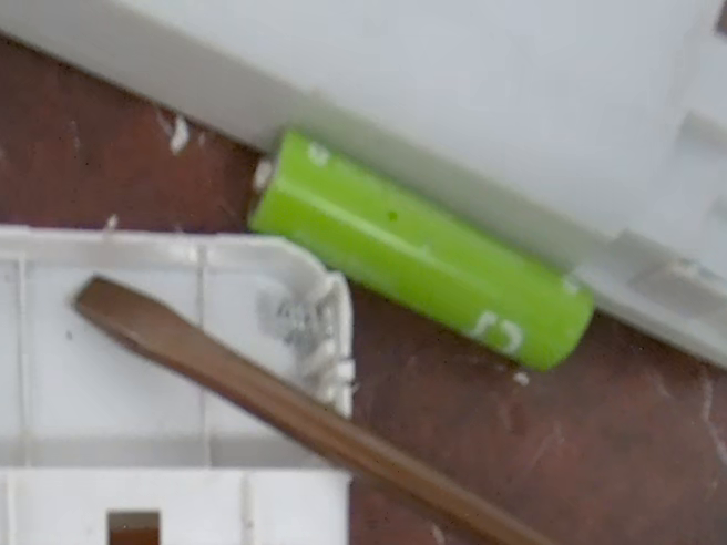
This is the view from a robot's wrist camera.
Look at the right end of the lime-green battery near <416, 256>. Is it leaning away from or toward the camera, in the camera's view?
away from the camera
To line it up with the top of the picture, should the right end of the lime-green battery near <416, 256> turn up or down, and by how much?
turn it up by 29 degrees
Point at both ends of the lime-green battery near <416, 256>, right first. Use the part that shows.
<576, 344> and <260, 170>
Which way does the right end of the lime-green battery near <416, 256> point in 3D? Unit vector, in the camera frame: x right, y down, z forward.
(0.85, 0.44, 0.28)
